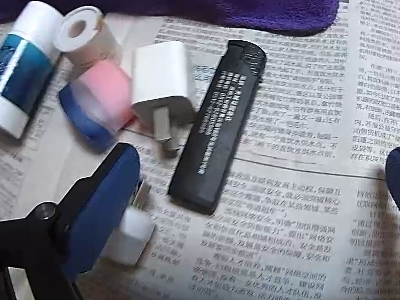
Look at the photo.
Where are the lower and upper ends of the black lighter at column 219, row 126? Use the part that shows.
column 189, row 210 and column 250, row 42
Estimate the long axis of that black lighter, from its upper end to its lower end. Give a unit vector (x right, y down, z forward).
(-0.35, 0.91, -0.21)
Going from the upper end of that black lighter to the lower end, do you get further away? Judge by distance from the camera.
No
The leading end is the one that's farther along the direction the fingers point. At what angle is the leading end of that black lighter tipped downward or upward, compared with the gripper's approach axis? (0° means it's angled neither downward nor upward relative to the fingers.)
42 deg up
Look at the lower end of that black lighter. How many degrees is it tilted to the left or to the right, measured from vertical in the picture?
20 deg left
